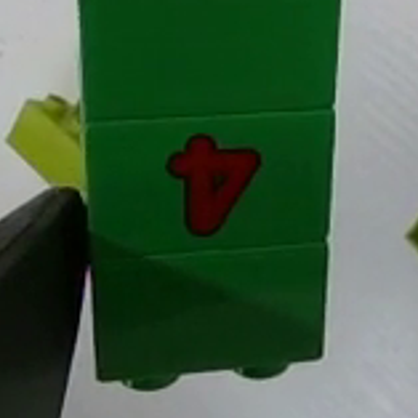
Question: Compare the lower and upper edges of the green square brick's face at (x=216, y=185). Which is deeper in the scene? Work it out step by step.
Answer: Normal (right, down, forward): x=0.14, y=0.44, z=-0.89
Result: Lower.

